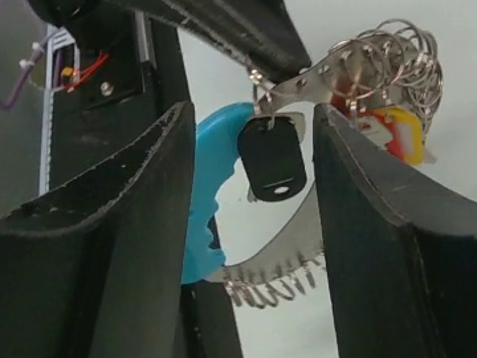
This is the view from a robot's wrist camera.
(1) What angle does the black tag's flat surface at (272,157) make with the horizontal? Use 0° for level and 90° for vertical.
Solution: 50°
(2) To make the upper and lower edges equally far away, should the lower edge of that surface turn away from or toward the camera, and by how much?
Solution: Turn it 20° toward the camera
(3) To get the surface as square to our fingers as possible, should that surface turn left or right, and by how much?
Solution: Turn it 2° left
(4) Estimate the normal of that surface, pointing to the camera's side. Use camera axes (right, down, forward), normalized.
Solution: x=-0.02, y=0.38, z=-0.92
